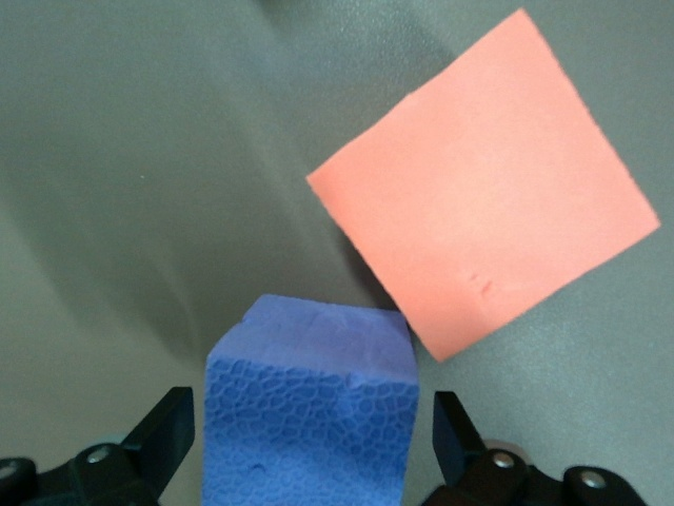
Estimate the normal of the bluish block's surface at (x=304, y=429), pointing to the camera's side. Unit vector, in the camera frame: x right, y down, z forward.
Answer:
[-0.10, 0.17, -0.98]
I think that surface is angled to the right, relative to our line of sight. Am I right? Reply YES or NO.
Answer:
NO
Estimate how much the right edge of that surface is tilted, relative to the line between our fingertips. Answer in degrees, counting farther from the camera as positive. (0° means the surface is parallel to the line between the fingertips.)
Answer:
-6
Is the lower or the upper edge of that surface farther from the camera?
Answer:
Lower.
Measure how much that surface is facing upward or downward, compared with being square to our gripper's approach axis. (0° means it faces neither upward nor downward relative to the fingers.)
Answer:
Down by 5 deg.
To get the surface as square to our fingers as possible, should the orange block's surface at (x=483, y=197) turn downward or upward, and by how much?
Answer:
Turn it up by 6 deg.
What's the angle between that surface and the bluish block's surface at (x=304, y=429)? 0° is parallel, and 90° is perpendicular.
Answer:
1 deg.
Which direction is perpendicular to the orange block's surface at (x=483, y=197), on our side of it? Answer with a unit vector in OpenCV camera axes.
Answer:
[-0.11, 0.18, -0.98]
